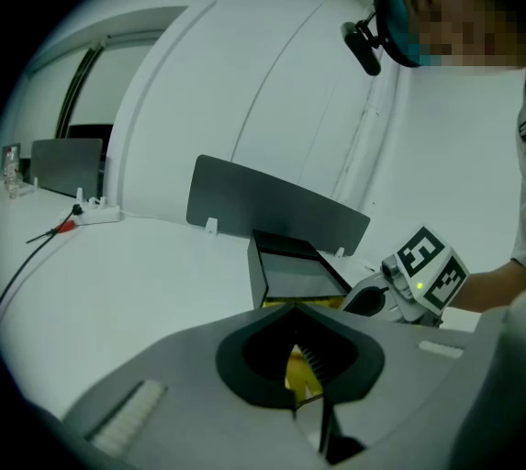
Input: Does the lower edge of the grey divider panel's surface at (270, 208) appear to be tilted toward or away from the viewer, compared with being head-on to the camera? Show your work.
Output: Normal (right, down, forward): [0.13, 0.42, -0.90]
Result: away
